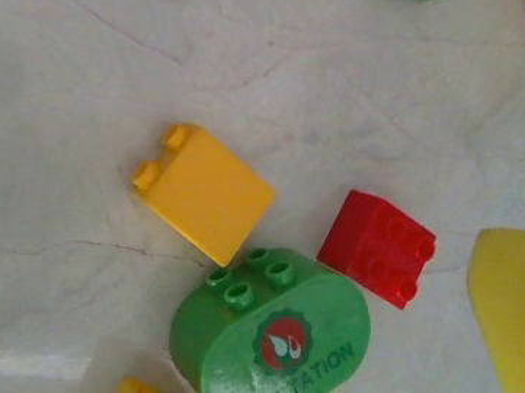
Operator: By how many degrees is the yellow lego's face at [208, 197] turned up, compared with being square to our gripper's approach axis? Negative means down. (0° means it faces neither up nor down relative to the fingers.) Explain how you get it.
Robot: Normal (right, down, forward): x=0.45, y=0.18, z=-0.88
Fingers: x=-0.10, y=-0.65, z=0.75
Result: 29
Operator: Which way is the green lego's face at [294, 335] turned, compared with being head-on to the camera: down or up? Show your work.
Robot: Normal (right, down, forward): x=0.44, y=0.18, z=-0.88
Result: down
